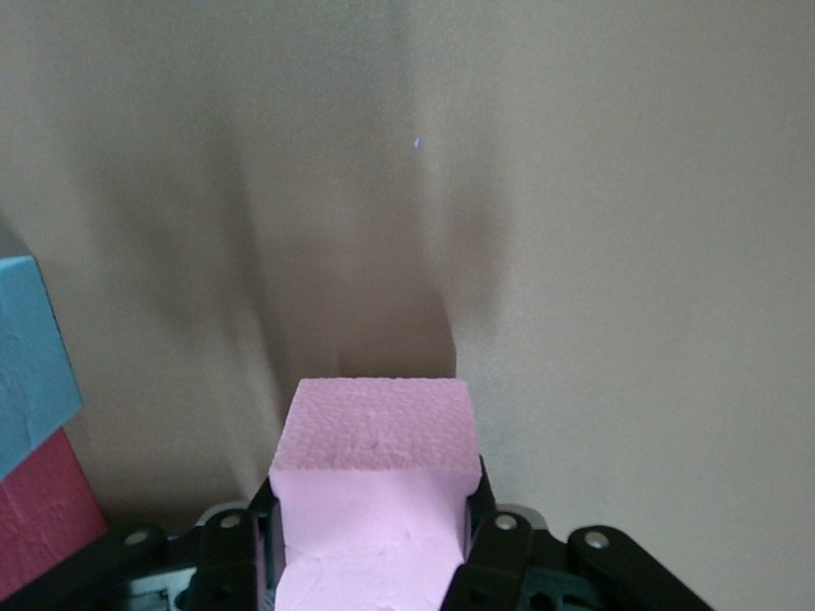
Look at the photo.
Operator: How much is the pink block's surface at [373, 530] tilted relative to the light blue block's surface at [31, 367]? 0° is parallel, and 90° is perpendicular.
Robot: 88°.
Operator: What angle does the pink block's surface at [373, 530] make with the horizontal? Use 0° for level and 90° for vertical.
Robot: 1°.
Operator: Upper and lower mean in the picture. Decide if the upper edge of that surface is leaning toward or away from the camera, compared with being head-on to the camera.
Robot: Toward.
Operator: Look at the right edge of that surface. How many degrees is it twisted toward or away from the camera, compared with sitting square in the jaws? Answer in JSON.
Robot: {"direction": "away", "degrees": 4}
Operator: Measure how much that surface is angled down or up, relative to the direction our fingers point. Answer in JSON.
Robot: {"direction": "down", "degrees": 14}
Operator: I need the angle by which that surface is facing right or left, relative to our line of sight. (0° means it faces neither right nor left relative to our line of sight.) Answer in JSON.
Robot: {"direction": "right", "degrees": 1}
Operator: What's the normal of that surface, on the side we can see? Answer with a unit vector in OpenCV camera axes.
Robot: x=0.07, y=0.32, z=-0.94
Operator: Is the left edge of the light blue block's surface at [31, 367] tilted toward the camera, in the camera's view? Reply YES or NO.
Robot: YES
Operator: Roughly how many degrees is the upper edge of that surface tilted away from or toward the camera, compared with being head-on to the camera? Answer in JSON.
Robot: {"direction": "away", "degrees": 4}
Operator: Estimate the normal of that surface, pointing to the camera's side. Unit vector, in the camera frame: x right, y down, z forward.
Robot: x=1.00, y=-0.07, z=0.00
